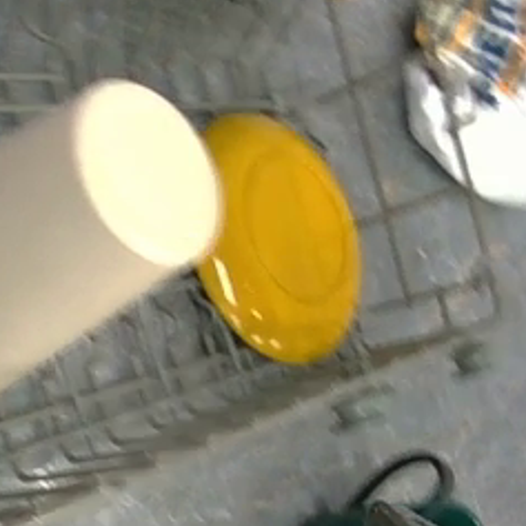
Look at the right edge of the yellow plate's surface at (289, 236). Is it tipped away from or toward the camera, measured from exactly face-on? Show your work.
Normal (right, down, forward): [0.74, -0.26, -0.62]
Result: away
